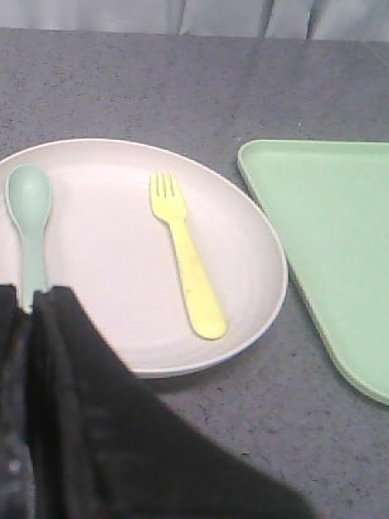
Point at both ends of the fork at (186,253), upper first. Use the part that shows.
(158,172) and (216,338)
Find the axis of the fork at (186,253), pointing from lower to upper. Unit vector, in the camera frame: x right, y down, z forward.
[-0.23, -0.70, 0.67]
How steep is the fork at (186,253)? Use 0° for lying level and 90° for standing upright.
0 degrees
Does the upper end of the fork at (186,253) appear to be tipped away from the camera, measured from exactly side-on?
yes
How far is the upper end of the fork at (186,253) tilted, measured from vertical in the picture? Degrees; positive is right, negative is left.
-19
